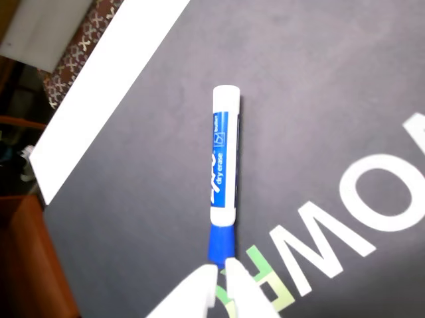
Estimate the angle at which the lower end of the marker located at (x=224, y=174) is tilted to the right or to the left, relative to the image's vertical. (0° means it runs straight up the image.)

left by 2 degrees

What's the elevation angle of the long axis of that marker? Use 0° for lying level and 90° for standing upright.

1 degree

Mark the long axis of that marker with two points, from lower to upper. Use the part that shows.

(x=221, y=268) and (x=227, y=85)

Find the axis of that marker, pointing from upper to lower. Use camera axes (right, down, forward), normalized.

(-0.03, 1.00, -0.03)

